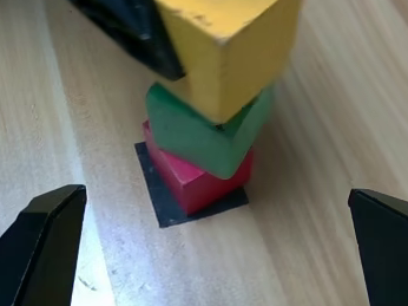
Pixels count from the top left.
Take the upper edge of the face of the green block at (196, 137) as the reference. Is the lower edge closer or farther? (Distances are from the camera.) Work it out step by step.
Normal (right, down, forward): (-0.49, 0.75, -0.44)
Result: farther

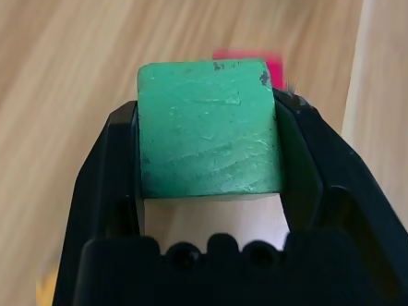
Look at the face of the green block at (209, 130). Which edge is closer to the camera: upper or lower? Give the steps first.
Normal (right, down, forward): (0.07, -0.17, -0.98)
Result: lower

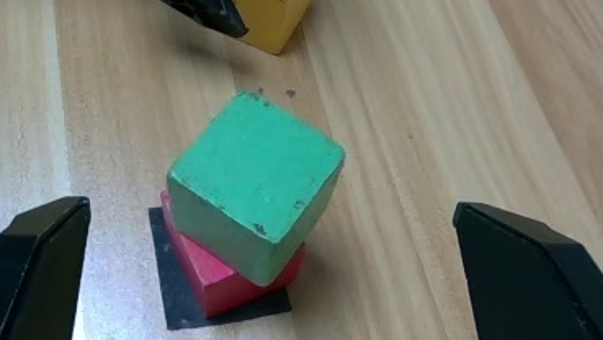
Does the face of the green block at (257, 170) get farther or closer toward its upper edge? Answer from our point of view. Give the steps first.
Normal (right, down, forward): (0.09, -0.48, -0.87)
Result: farther

